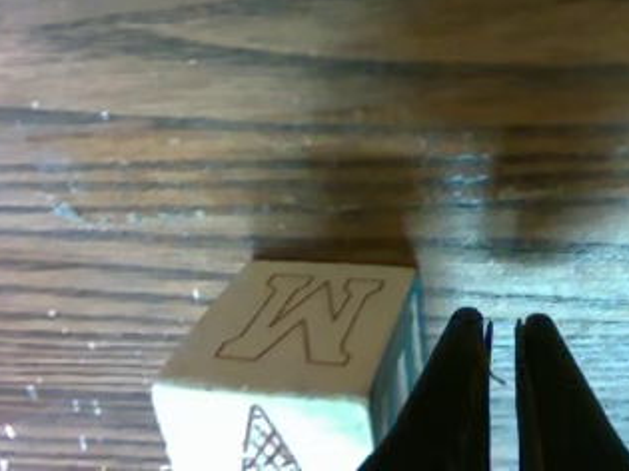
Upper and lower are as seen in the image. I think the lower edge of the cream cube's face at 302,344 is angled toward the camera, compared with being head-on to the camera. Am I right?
Yes.
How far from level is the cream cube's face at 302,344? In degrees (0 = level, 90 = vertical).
83°.
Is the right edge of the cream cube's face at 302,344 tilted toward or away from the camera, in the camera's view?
Toward the camera.
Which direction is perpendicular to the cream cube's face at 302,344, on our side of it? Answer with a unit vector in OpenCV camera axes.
(-0.18, -0.79, -0.59)
